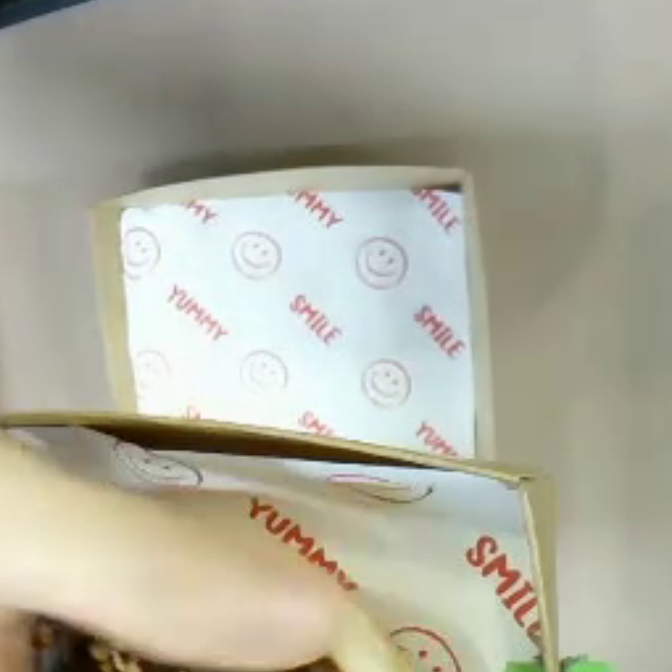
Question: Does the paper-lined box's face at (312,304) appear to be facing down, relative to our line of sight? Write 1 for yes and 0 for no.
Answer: 1

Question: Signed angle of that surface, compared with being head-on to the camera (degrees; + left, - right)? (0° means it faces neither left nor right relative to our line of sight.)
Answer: 17

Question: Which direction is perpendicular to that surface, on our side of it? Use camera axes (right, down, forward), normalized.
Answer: (-0.27, 0.28, -0.92)

